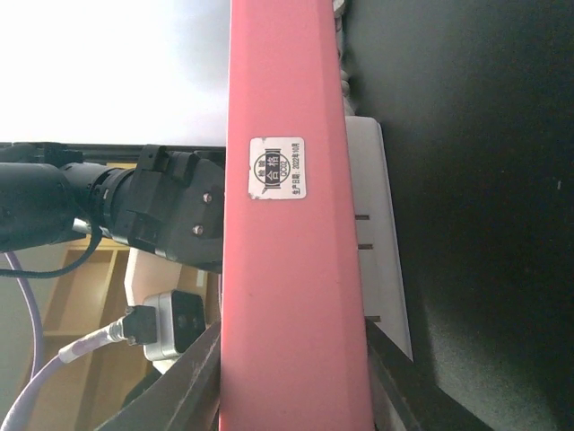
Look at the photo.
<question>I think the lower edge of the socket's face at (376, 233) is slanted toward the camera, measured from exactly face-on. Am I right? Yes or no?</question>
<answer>Yes.</answer>
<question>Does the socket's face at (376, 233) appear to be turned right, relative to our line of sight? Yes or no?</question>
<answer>Yes.</answer>
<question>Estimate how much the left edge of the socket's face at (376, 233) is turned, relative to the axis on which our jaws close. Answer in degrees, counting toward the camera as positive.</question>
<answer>6</answer>
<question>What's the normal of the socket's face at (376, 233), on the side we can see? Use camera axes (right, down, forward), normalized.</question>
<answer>(0.08, -0.26, -0.96)</answer>
